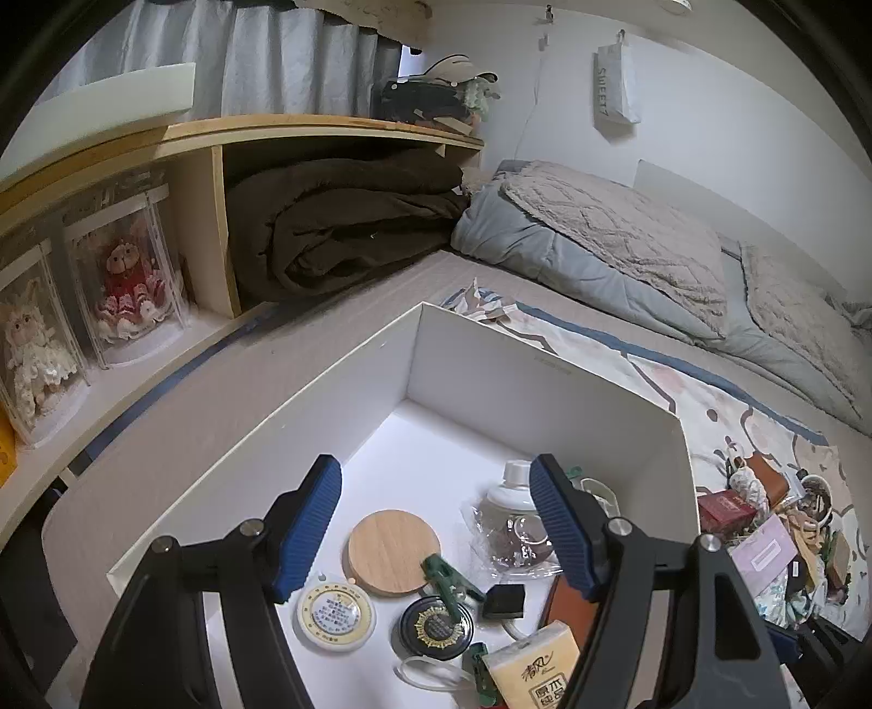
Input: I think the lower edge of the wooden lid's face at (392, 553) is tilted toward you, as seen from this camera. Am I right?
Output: Yes
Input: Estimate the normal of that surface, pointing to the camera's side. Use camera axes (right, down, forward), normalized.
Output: x=0.18, y=-0.79, z=-0.58
